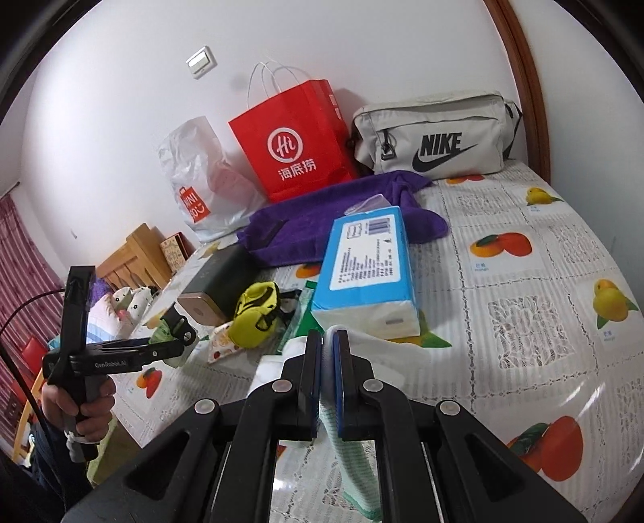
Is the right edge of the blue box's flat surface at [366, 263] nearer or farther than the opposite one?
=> Nearer.
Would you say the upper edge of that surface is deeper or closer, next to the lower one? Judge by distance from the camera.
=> Deeper.
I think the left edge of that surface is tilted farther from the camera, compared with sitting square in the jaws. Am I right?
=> Yep.
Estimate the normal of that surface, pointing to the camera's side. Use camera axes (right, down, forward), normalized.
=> (-0.36, -0.74, -0.57)
